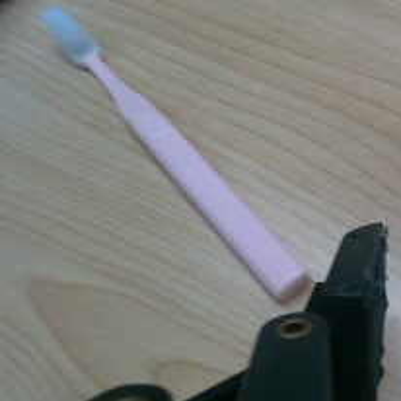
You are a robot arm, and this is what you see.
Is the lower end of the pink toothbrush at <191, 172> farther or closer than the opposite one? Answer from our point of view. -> closer
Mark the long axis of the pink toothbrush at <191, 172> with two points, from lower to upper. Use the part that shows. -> <298, 291> and <43, 10>
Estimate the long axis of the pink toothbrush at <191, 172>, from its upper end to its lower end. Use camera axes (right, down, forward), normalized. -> [0.45, 0.57, -0.69]
